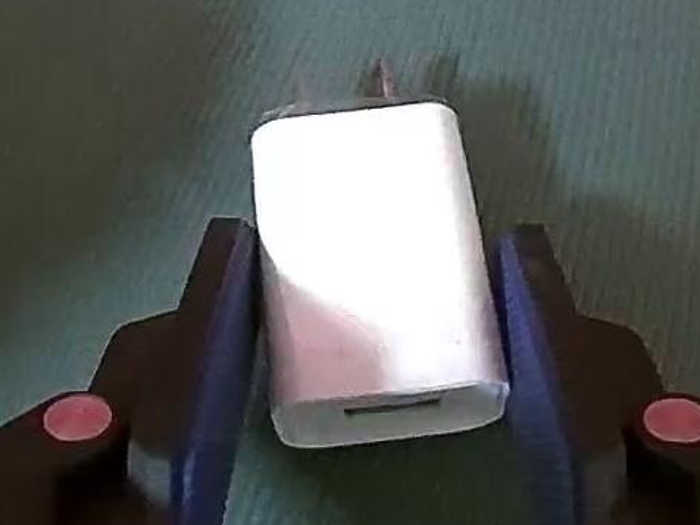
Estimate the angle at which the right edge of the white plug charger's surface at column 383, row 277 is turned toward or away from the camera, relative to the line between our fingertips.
toward by 5 deg
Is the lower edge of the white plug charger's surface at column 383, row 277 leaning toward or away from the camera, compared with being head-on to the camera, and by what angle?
toward by 22 deg
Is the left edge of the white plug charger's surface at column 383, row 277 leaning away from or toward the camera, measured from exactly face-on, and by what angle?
away by 4 deg
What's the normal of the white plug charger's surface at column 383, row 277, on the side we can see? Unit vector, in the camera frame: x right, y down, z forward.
(-0.09, -0.38, -0.92)
